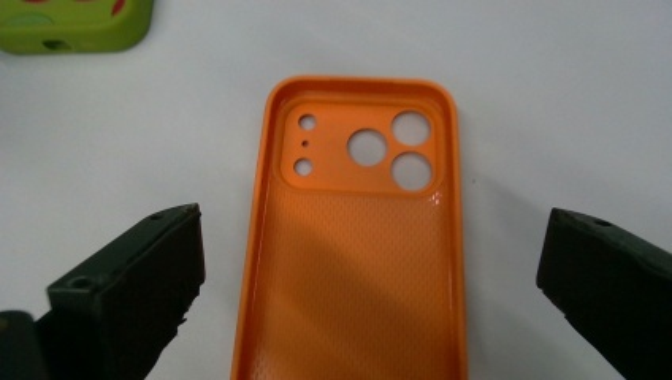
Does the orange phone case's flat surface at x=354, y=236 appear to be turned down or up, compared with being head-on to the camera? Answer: up
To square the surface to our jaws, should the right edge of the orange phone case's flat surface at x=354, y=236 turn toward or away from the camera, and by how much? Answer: turn it 3° away from the camera
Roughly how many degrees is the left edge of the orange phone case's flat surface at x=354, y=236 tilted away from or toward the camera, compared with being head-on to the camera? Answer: 0°
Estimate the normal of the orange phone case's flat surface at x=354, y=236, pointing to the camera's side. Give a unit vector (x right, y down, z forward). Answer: [-0.05, -0.31, -0.95]
